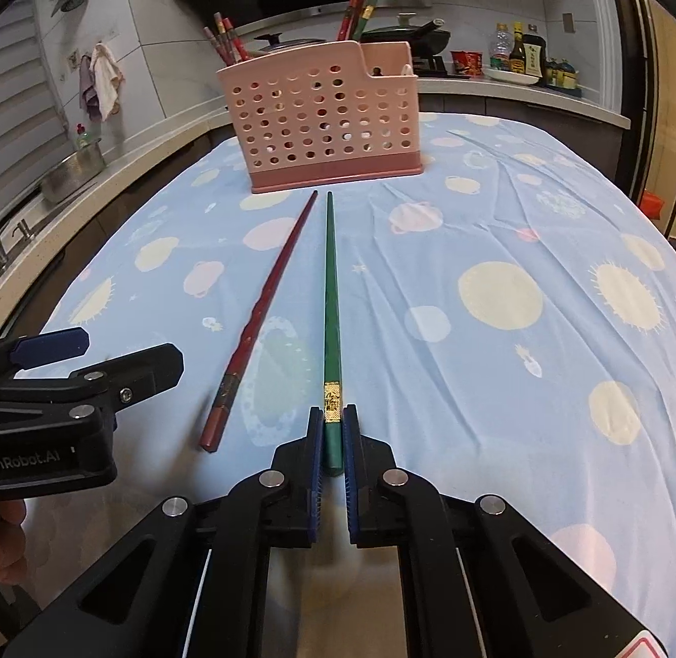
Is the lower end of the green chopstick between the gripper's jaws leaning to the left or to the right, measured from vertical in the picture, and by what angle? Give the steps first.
Ends: lower (x=334, y=475); upper (x=329, y=193)
Result: 1 degree right

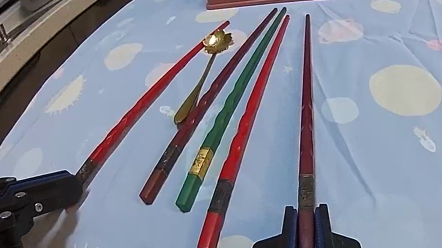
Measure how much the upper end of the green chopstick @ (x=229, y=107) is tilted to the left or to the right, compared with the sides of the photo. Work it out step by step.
Ends: upper (x=285, y=8); lower (x=181, y=210)
Result: 27 degrees right

